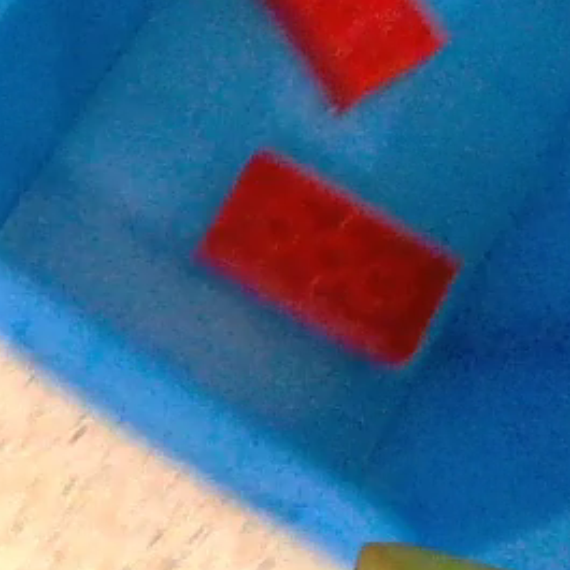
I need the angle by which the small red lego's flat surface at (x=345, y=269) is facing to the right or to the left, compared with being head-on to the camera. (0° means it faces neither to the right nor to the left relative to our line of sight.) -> 16° right.
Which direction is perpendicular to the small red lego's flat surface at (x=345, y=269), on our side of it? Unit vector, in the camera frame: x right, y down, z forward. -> x=0.20, y=-0.12, z=-0.97
